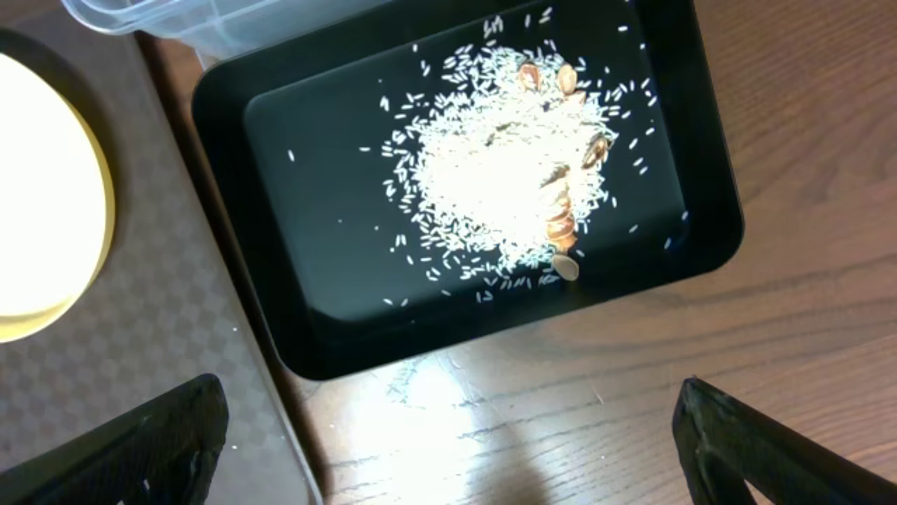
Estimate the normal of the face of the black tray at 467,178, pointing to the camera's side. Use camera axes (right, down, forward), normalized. x=-0.03, y=0.14, z=-0.99
